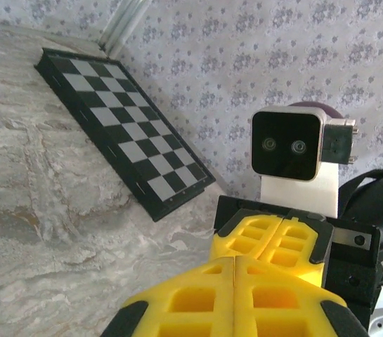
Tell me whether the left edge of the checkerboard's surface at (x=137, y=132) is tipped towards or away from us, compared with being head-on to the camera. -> towards us
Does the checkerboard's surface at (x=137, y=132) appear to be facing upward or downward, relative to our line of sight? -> upward
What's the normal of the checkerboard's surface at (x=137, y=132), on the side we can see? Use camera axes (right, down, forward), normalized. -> x=0.61, y=-0.60, z=-0.52
